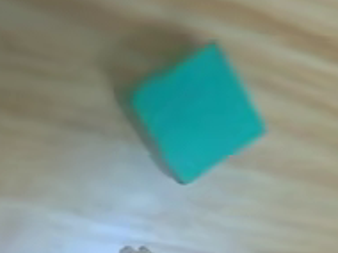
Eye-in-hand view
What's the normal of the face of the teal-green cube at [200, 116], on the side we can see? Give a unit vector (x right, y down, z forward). x=0.19, y=0.07, z=-0.98
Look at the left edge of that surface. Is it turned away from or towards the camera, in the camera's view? Towards the camera
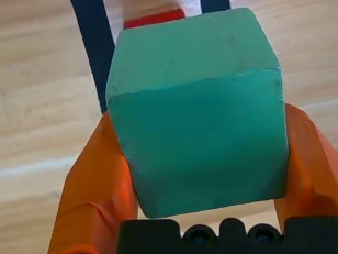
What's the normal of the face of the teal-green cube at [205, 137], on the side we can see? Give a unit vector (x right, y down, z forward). x=0.01, y=0.56, z=-0.83
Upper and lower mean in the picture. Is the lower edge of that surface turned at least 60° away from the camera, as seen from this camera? Nope
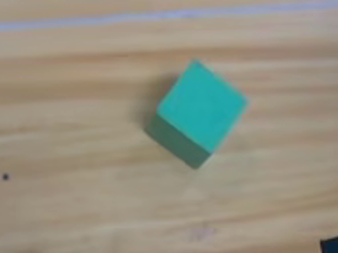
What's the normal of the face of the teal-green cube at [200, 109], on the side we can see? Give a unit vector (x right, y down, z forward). x=0.16, y=-0.29, z=-0.94
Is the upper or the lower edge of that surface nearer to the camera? The lower edge
